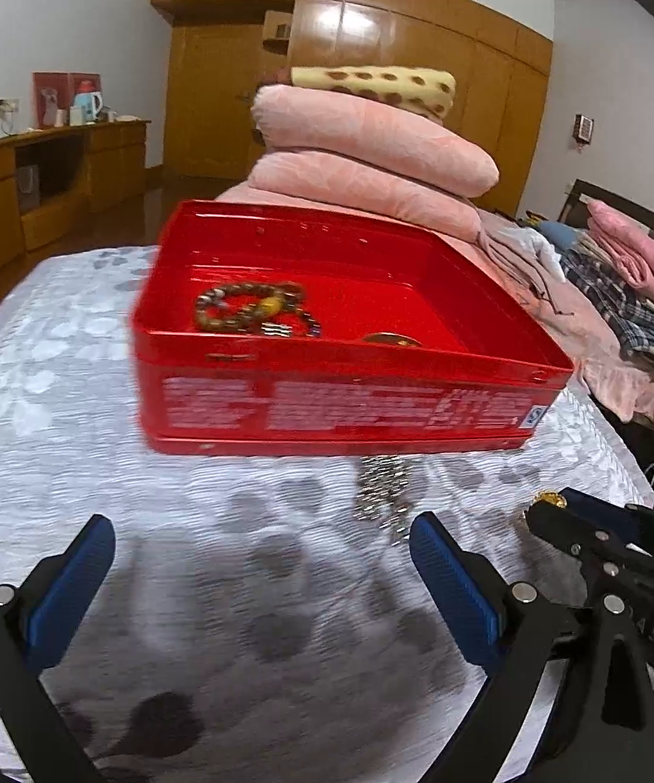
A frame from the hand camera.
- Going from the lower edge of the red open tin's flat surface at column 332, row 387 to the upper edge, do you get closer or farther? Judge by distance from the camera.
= Closer.
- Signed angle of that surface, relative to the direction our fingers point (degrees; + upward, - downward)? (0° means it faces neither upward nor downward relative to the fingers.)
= -29
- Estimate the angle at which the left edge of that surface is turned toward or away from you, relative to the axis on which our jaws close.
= Toward by 5 deg.
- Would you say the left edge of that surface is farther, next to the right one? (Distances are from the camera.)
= No.
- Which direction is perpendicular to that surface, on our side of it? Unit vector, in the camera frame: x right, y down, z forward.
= (0.21, 0.66, -0.72)
